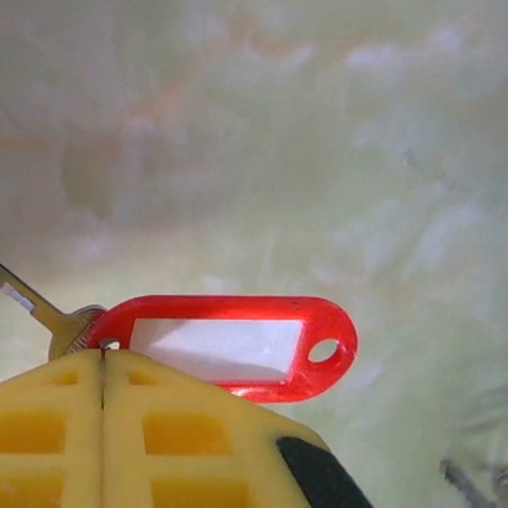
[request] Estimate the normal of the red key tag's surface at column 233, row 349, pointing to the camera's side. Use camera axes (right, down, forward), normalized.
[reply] x=0.32, y=0.40, z=-0.86
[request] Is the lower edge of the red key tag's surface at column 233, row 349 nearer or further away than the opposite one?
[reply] further away
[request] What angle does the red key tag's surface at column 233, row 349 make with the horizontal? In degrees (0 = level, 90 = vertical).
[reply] 12 deg
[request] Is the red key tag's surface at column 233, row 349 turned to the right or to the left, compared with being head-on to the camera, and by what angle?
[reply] right by 19 deg
